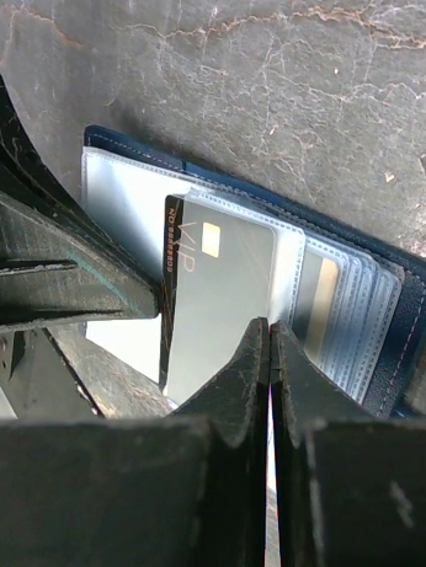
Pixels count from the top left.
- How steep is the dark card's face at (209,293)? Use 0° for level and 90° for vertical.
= 5°
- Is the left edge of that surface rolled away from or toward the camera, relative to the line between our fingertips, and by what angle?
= away from the camera by 38°
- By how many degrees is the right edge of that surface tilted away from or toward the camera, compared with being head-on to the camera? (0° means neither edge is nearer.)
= toward the camera by 46°
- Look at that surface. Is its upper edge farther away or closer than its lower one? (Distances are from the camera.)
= closer
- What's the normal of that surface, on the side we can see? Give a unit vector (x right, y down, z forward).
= (-0.70, 0.23, -0.68)
